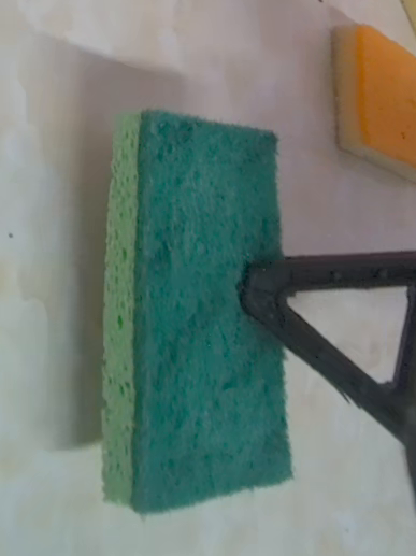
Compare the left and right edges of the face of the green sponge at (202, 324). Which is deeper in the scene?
The right edge
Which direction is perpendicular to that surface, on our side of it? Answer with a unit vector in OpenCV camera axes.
[0.75, 0.06, -0.66]
